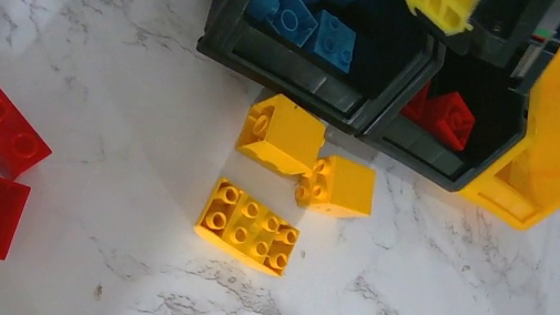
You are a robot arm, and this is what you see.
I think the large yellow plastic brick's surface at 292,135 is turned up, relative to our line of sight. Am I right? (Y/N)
Y
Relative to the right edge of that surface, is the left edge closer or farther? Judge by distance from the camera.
closer
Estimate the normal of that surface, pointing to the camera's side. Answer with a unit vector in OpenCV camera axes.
(0.59, -0.14, -0.79)
